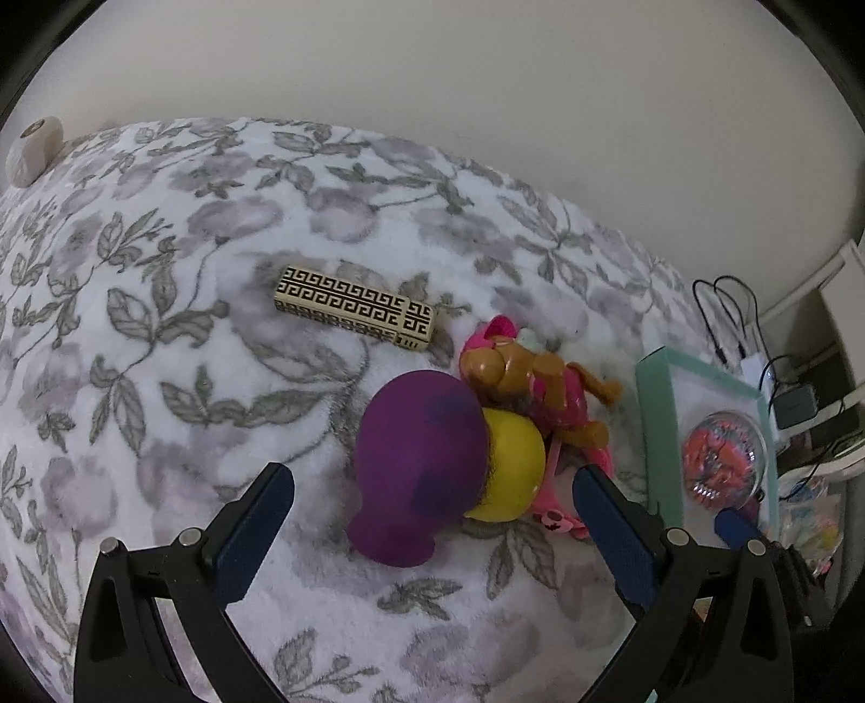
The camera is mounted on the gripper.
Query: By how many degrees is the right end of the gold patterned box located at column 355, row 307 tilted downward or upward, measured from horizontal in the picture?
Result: 18° downward
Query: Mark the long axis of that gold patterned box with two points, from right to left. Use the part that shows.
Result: column 434, row 334 and column 276, row 282
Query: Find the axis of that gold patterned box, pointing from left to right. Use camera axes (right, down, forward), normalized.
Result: x=0.94, y=0.32, z=0.13
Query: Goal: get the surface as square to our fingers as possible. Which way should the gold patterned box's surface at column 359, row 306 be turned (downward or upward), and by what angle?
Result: turn it 32° downward
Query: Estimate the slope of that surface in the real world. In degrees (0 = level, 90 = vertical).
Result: 8°
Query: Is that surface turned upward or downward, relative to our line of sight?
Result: upward
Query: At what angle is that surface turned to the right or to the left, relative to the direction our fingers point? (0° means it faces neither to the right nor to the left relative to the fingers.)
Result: 14° to the right
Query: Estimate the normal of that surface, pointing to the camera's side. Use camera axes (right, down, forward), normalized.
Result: x=0.23, y=-0.33, z=-0.91
